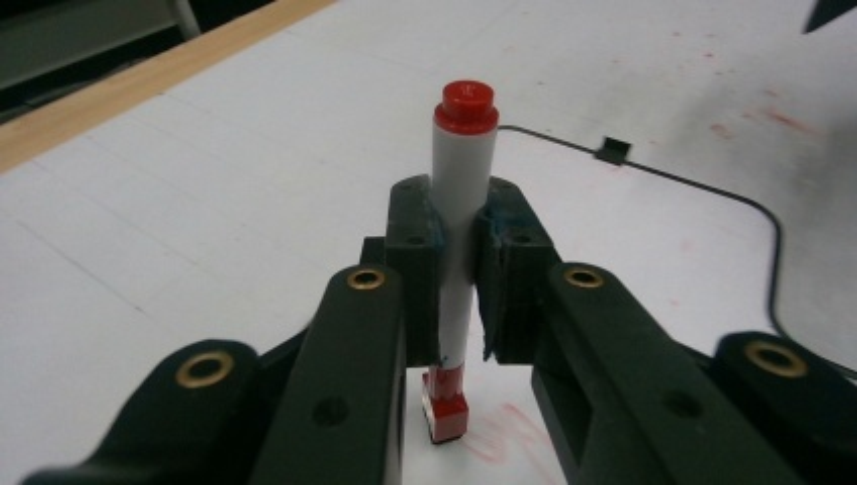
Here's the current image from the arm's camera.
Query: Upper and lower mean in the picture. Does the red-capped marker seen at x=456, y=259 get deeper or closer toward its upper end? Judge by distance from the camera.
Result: closer
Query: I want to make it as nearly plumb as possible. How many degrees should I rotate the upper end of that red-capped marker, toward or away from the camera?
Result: turn it toward the camera by 20 deg
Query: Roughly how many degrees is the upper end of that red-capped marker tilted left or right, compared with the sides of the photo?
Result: right by 4 deg
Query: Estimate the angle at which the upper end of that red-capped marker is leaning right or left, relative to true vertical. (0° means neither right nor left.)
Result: right by 1 deg
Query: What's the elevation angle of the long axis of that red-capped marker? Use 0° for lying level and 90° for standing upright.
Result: 70 deg
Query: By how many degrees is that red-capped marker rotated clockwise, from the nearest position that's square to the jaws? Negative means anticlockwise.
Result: 2
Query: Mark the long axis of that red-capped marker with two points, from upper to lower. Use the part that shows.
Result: x=467, y=81 and x=444, y=442
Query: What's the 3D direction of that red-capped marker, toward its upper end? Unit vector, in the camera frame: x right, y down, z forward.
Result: [0.03, -0.88, -0.47]
